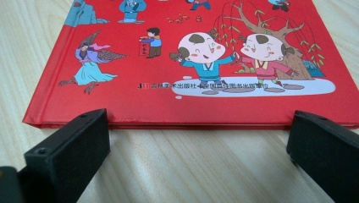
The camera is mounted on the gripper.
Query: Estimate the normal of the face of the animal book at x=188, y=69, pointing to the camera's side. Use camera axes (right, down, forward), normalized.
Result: x=-0.01, y=-0.44, z=-0.90
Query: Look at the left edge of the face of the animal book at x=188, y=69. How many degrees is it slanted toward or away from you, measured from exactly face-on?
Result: 2° toward
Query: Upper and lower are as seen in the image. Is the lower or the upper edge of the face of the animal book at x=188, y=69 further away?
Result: upper
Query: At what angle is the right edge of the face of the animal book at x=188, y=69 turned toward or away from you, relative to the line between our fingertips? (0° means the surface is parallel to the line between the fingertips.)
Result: 1° toward
